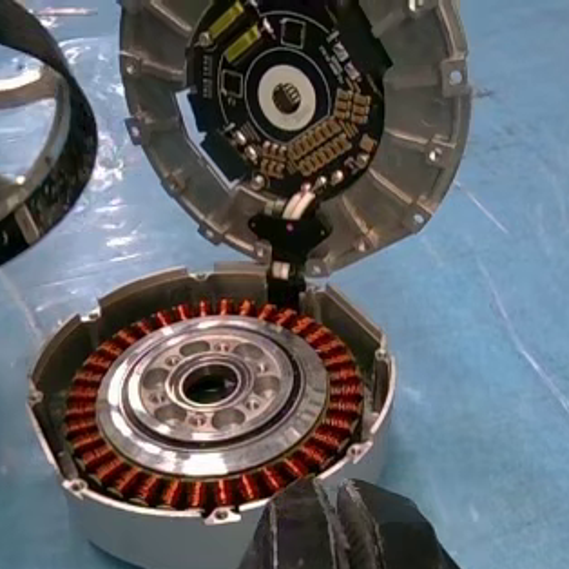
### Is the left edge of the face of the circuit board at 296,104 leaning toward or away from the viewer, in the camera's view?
Away.

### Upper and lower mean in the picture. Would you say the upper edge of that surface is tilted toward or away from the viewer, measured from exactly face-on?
Toward.

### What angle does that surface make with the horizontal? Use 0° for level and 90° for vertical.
88°.

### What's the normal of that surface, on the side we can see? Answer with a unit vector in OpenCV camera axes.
x=-0.37, y=0.52, z=-0.77

